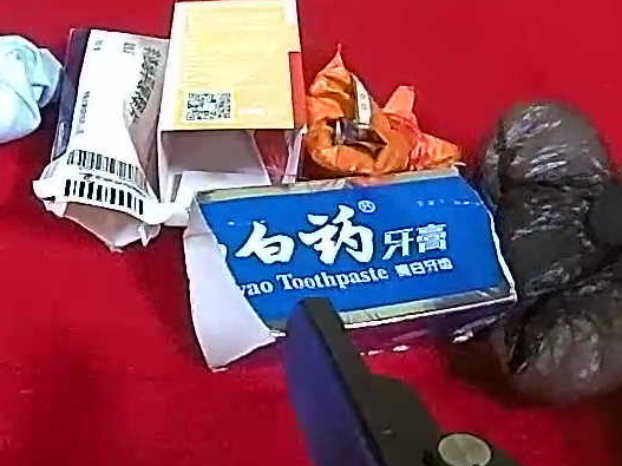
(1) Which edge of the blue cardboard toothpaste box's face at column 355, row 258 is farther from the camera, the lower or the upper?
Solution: upper
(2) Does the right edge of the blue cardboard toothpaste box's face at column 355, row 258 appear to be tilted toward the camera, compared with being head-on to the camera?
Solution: no
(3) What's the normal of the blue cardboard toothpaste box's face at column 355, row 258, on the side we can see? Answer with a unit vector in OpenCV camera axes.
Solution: x=0.19, y=-0.64, z=-0.74
